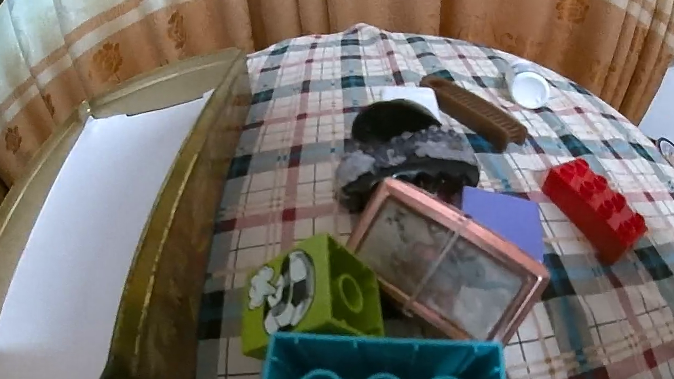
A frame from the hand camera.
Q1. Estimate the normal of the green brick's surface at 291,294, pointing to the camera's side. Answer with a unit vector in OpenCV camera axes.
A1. x=-0.58, y=-0.58, z=-0.57

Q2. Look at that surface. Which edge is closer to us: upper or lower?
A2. lower

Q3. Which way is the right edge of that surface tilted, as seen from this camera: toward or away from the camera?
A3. toward

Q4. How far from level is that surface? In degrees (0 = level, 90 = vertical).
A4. 29°

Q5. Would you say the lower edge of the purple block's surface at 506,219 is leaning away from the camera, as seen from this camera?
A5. no

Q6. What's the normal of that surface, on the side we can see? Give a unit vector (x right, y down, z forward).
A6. x=-0.10, y=-0.74, z=-0.67

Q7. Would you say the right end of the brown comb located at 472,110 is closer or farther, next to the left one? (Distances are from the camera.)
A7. closer

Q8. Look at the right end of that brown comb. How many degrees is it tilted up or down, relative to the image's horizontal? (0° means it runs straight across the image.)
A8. down by 35°

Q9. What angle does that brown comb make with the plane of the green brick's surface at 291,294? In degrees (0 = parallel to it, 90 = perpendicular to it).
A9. 11°

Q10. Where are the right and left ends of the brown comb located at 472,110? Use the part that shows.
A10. 520,146 and 422,78

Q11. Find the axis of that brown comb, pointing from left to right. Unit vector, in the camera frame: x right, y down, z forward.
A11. x=0.43, y=0.59, z=-0.69

